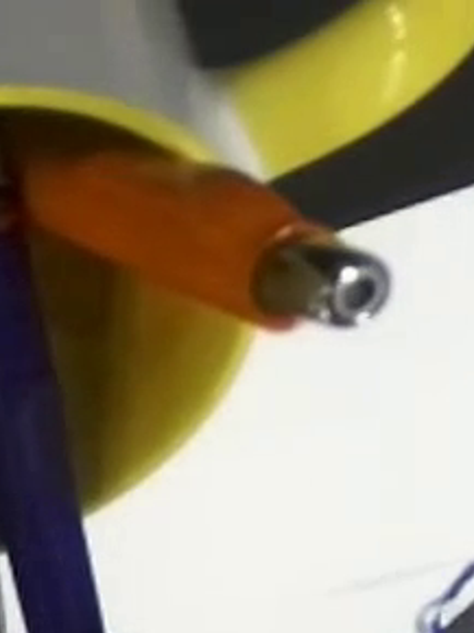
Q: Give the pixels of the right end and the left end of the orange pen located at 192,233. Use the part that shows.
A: 379,311 and 14,158
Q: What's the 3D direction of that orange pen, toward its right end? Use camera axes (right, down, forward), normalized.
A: x=0.52, y=0.29, z=-0.80
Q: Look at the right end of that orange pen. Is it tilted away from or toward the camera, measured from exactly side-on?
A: toward the camera
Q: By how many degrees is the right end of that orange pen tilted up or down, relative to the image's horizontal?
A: down by 23°
